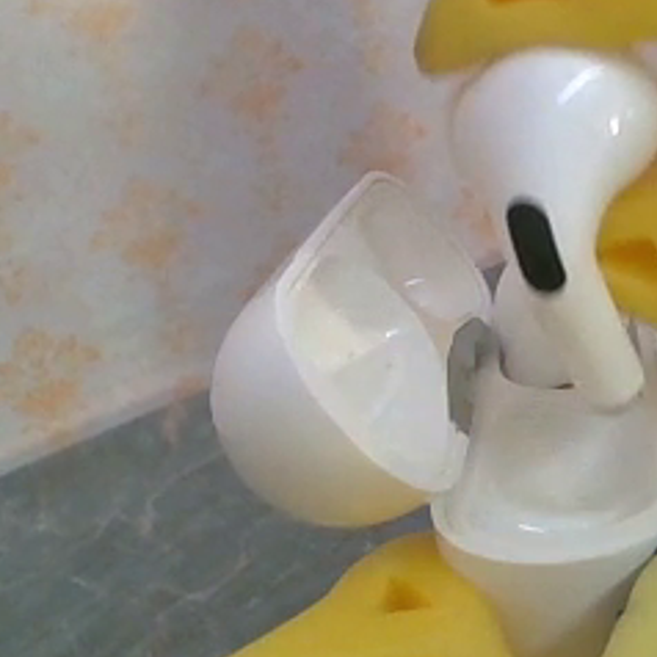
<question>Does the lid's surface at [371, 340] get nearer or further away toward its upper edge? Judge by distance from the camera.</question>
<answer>further away</answer>
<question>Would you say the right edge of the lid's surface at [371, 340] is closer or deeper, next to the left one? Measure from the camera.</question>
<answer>deeper</answer>
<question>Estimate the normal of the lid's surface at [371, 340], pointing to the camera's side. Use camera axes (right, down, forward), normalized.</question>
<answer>x=0.65, y=-0.59, z=-0.47</answer>
